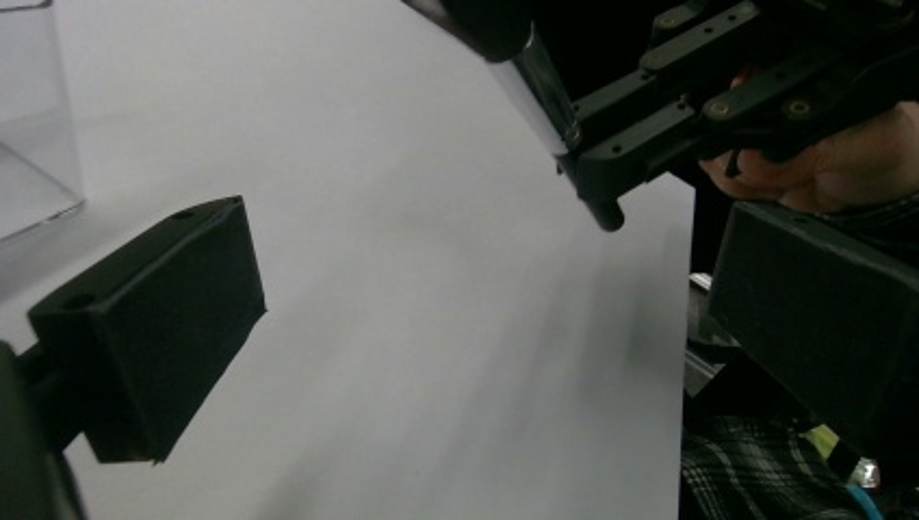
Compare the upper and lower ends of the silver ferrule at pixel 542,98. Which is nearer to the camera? The upper end.
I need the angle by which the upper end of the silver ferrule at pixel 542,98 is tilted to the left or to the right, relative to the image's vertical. 31 deg to the left.
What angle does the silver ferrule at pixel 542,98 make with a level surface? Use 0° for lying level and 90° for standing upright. 32 deg.
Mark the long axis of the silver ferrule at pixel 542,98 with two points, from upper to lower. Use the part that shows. 511,45 and 572,149
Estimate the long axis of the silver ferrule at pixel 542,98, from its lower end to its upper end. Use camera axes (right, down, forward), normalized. (-0.45, -0.21, -0.87)
